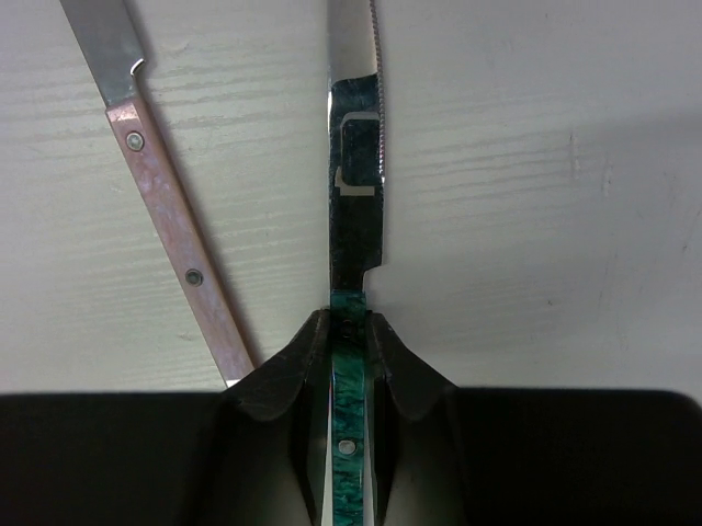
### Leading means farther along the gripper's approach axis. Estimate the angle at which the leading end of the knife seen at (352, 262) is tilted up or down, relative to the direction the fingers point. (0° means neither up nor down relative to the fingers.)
up by 53°

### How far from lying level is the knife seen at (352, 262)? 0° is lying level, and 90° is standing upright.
2°

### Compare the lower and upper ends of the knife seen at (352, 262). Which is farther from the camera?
the lower end

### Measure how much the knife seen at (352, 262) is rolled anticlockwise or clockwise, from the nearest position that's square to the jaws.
clockwise by 3°

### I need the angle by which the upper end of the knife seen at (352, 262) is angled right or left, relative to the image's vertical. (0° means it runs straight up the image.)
right by 2°

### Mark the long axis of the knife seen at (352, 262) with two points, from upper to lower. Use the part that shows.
(361, 0) and (344, 525)

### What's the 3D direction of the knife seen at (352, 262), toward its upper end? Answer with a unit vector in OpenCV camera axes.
[0.03, -0.98, -0.22]

